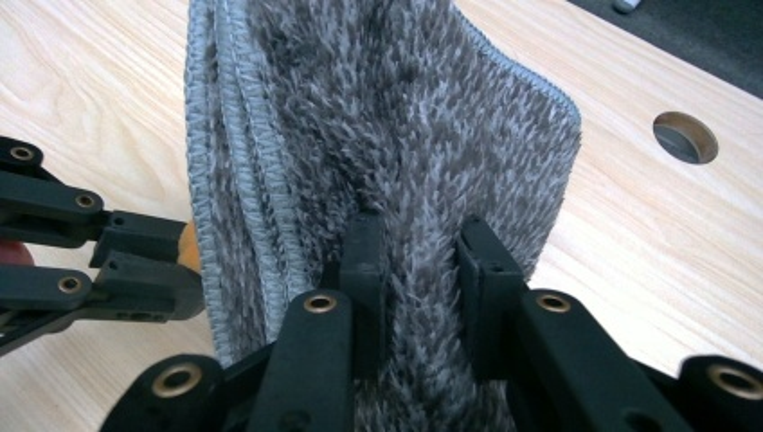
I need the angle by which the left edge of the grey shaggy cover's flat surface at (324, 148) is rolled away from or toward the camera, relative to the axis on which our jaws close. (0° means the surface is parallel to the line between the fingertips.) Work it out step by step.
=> Normal (right, down, forward): (0.01, 0.03, -1.00)
Line between the fingertips: (1.00, 0.01, 0.01)
Result: 0 degrees.
